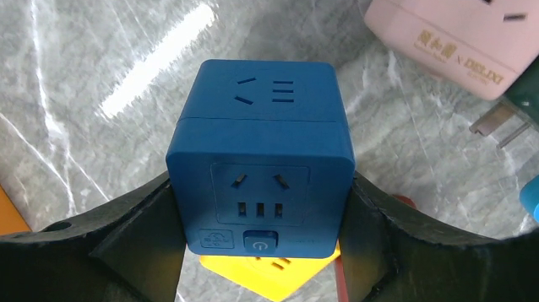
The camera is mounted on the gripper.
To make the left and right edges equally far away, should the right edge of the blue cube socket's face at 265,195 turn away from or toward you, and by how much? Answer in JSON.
{"turn": "away", "degrees": 3}
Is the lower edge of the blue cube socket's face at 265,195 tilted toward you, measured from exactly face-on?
no
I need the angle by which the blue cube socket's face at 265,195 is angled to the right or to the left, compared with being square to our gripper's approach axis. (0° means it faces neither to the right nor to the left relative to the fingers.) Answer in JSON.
{"direction": "none", "degrees": 0}
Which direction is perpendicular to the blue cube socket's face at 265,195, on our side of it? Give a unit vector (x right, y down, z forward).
[-0.02, 0.65, -0.76]
